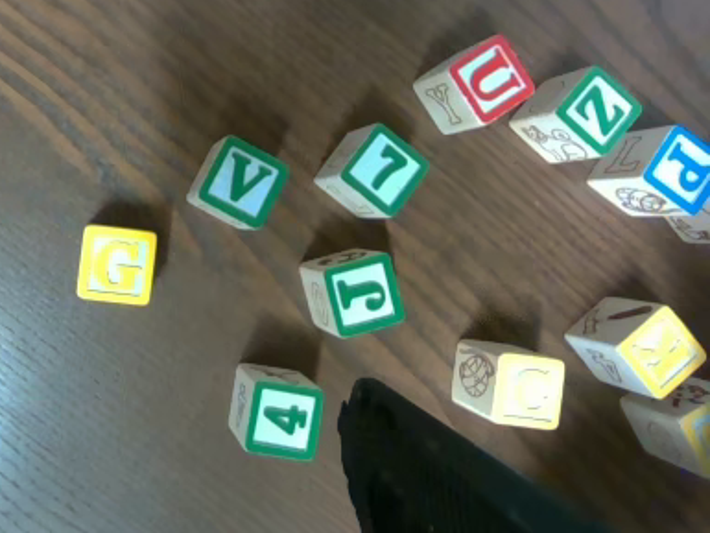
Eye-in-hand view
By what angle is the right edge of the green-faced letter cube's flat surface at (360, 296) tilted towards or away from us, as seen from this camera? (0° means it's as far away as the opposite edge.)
Away by 24°
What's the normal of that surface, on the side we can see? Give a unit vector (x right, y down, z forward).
x=0.39, y=0.08, z=-0.92
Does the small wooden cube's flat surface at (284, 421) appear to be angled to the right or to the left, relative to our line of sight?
Right
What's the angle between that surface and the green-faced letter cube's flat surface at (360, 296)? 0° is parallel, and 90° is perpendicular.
1°
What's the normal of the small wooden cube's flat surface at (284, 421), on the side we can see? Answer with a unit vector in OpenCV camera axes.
x=0.39, y=0.06, z=-0.92
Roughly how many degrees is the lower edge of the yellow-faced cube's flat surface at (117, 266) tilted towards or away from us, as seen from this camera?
Away by 5°
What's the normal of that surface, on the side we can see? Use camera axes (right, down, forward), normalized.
x=0.41, y=0.07, z=-0.91
